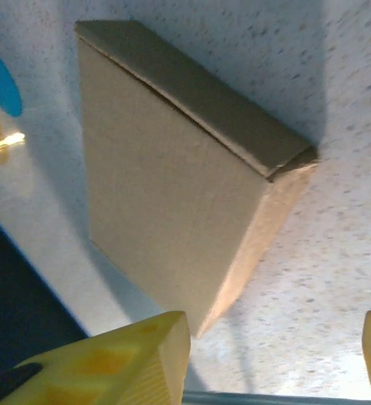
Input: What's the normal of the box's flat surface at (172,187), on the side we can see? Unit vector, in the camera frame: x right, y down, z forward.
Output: (-0.71, 0.44, -0.56)
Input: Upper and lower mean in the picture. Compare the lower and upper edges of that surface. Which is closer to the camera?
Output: Upper.
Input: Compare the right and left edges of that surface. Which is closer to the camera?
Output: Right.
